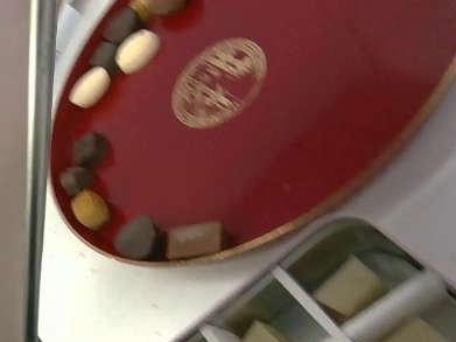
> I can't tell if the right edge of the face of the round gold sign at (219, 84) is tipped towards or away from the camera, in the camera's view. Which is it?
towards
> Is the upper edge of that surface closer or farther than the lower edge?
farther
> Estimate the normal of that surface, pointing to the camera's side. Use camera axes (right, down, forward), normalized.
[-0.45, -0.44, -0.78]
